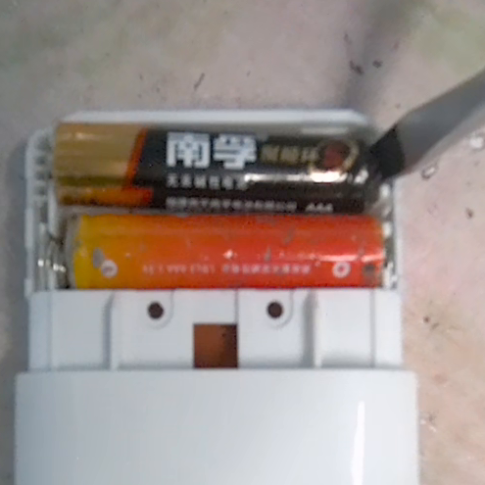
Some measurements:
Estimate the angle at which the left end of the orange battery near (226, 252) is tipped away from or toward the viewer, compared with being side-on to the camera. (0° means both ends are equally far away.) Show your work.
Ends: left (65, 254); right (387, 251)
Axis, right to left (right, down, forward): [-1.00, 0.00, -0.06]
Result: toward the viewer by 2 degrees
